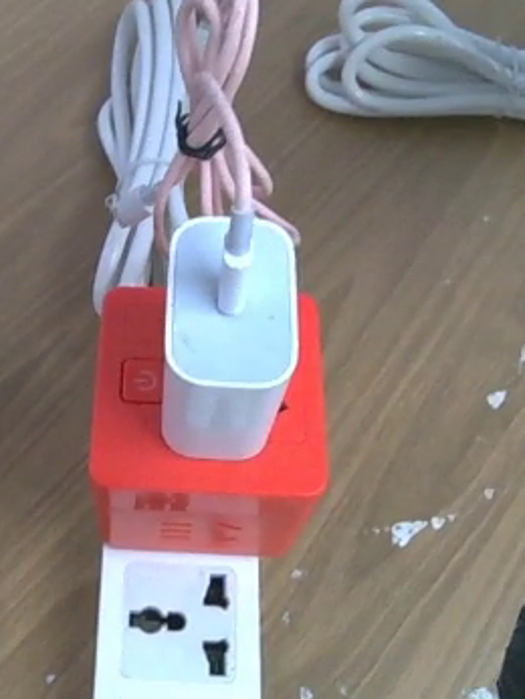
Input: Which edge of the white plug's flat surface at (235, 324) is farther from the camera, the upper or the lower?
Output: upper
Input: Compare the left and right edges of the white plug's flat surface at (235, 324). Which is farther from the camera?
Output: right
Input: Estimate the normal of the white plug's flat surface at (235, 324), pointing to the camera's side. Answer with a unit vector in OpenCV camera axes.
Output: (0.16, -0.47, -0.87)
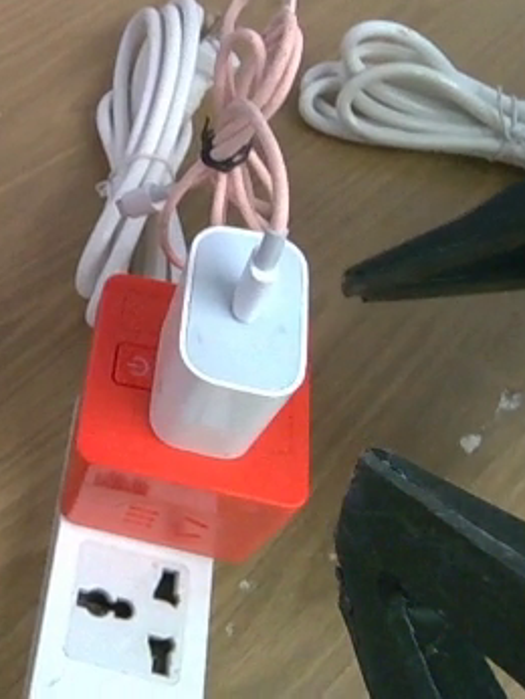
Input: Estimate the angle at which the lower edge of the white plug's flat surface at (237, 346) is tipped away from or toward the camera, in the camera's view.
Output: 27° toward
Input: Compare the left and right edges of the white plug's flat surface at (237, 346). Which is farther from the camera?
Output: right
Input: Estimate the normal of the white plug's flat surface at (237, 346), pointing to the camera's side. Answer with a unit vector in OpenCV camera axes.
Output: (0.30, -0.43, -0.85)
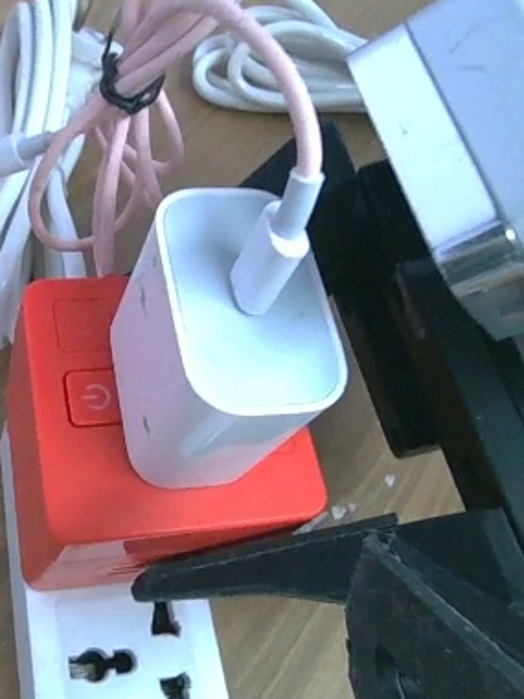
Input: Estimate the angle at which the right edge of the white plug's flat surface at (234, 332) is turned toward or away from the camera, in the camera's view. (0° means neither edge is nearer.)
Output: 23° away
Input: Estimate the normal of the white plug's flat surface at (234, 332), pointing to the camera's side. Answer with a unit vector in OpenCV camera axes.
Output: (0.38, -0.44, -0.81)
